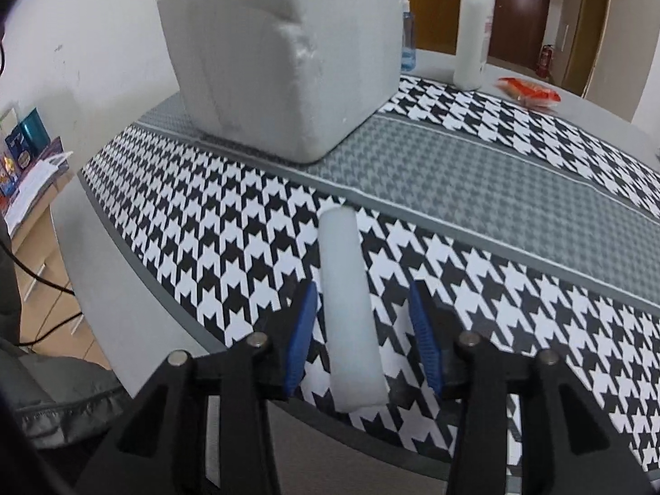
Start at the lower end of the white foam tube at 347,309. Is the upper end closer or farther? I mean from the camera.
Farther

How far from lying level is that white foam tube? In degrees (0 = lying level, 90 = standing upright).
3°

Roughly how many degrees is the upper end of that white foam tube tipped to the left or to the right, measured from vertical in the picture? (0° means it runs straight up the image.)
8° left

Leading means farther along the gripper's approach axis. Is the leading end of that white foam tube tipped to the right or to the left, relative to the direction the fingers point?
Left

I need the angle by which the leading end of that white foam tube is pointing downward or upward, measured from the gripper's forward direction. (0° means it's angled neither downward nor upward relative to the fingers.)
36° up

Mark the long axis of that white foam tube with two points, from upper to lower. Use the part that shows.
335,207 and 362,410

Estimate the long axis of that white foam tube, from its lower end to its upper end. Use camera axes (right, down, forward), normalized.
[-0.08, -0.83, 0.55]

